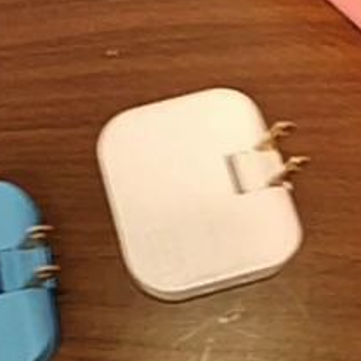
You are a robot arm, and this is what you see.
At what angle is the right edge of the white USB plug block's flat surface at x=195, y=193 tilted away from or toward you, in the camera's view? 0°
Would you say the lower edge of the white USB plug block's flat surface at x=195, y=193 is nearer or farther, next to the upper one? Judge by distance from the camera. Nearer
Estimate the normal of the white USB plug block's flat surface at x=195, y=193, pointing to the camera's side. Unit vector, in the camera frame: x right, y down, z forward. (-0.02, -0.38, -0.93)
